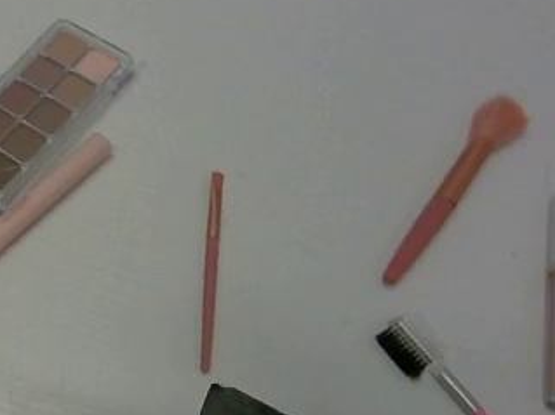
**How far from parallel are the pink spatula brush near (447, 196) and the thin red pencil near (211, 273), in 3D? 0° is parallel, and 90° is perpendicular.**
30°

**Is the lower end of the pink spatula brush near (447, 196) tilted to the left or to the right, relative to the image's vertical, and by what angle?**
left by 35°

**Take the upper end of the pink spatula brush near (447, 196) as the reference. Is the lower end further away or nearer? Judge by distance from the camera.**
nearer

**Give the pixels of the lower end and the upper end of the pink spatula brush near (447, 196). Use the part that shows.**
(387, 284) and (515, 99)

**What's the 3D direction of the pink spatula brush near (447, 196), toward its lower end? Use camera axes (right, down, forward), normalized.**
x=-0.49, y=0.71, z=-0.50

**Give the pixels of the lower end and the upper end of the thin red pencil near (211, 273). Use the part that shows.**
(205, 372) and (216, 172)

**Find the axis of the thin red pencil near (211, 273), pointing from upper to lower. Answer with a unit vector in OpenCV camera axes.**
x=0.00, y=0.87, z=-0.49

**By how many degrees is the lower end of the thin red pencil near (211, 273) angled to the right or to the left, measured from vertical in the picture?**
left by 3°

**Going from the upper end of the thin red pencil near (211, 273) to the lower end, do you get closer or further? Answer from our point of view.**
closer

